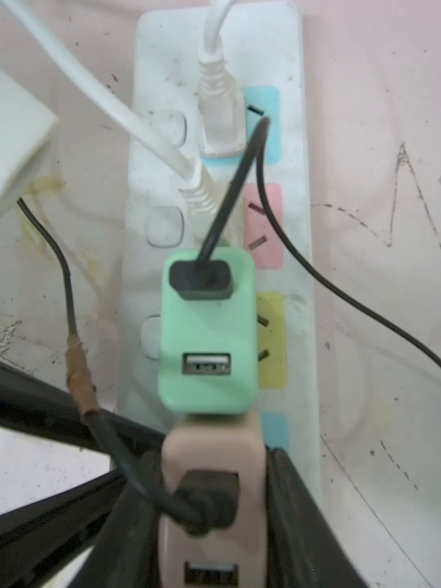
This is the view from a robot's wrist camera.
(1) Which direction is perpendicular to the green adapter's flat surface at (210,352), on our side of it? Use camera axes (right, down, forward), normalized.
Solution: x=-0.05, y=-0.16, z=-0.99
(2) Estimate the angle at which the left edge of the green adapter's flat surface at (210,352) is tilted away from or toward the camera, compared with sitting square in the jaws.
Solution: Away from the camera by 4 deg.
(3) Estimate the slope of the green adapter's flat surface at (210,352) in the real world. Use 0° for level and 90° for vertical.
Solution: 2 deg.
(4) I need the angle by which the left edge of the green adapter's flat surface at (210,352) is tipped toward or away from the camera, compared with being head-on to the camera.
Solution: Away from the camera by 4 deg.
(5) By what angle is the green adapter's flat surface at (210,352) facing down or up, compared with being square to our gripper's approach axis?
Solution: Up by 39 deg.
